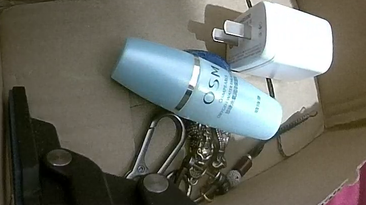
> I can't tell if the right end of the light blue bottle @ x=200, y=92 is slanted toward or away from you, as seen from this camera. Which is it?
Away.
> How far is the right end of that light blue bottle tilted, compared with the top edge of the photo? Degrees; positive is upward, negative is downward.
-24
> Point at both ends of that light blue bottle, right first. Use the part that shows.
x=279, y=127 and x=120, y=55
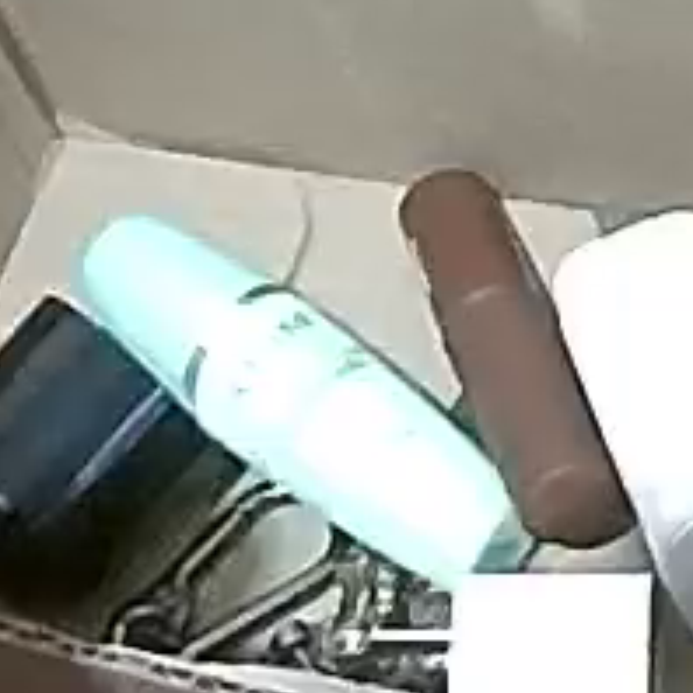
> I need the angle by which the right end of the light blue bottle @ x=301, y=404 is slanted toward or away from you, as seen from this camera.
Toward by 25°.
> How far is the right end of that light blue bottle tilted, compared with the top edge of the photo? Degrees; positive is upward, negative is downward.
-37
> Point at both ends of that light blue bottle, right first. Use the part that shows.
x=517, y=563 and x=89, y=240
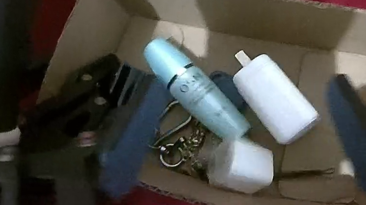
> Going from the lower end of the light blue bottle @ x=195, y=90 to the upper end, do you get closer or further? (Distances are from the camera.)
Further.
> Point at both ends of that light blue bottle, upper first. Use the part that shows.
x=152, y=40 and x=240, y=139
